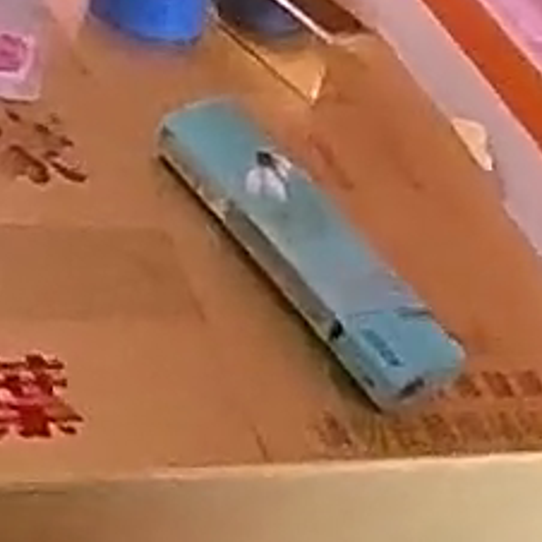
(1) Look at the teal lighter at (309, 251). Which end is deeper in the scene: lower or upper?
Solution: the upper end
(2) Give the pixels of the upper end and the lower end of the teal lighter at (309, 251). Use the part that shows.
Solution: (179, 106) and (435, 400)
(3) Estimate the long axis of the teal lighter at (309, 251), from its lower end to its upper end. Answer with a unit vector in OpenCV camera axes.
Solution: (-0.60, -0.69, 0.42)
